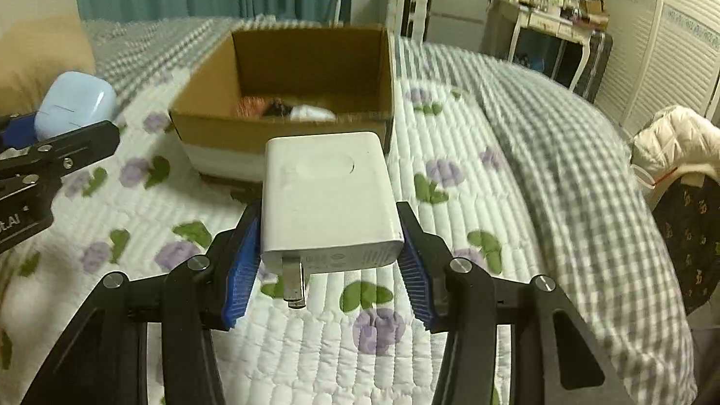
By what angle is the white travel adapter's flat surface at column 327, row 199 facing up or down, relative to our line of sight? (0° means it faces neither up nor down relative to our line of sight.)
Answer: Up by 31°
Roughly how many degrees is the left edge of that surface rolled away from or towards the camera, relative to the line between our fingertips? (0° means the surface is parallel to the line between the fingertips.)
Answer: Away by 1°
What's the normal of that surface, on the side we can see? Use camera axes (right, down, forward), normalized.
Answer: (0.07, -0.50, -0.86)
